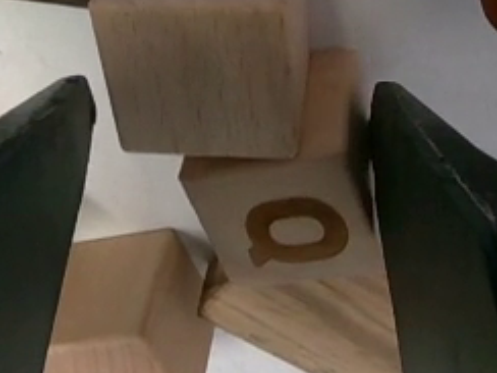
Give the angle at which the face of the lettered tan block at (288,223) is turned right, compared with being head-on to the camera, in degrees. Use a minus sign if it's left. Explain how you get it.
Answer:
Normal (right, down, forward): [-0.07, 0.75, -0.66]
Result: -3
